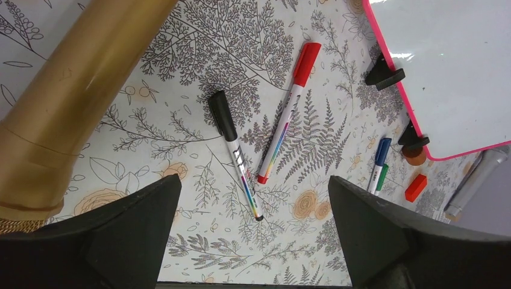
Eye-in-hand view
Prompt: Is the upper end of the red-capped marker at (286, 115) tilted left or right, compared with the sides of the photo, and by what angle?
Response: Right by 20°

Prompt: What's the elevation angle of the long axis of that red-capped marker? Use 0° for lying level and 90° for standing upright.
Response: 0°

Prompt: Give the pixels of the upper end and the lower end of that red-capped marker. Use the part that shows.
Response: (313, 41) and (261, 183)

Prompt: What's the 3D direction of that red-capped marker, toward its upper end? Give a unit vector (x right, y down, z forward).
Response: x=0.33, y=-0.93, z=-0.13

